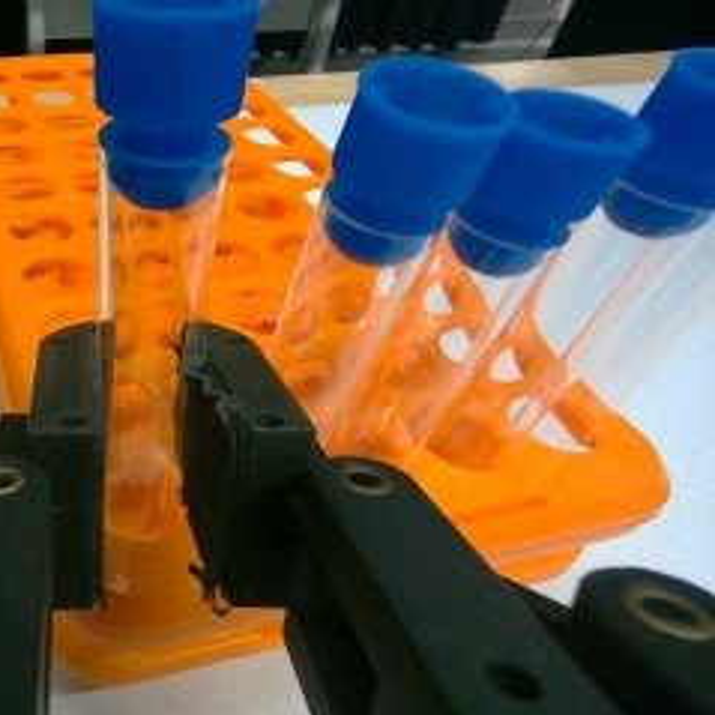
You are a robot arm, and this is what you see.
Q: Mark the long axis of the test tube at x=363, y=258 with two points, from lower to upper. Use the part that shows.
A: x=289, y=427 and x=448, y=62
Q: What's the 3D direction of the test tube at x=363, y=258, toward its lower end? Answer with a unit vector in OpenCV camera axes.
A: [-0.29, 0.61, 0.74]
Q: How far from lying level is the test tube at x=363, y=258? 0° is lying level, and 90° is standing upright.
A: 80°.
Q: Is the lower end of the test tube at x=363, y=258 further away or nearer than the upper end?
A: Further away.
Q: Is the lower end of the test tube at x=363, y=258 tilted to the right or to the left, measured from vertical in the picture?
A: To the left.
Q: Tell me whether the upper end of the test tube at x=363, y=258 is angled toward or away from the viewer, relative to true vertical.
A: Toward the viewer.
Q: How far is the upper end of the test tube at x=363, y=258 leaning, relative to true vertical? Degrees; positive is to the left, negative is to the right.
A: -2
